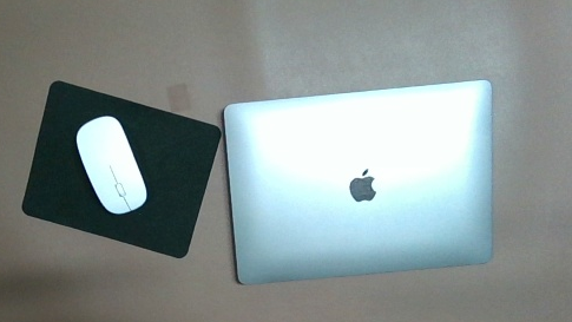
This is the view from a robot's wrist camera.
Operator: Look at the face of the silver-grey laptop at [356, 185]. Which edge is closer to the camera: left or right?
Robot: left
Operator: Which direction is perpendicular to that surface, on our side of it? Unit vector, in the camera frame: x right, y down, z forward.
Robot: x=0.17, y=-0.04, z=-0.99
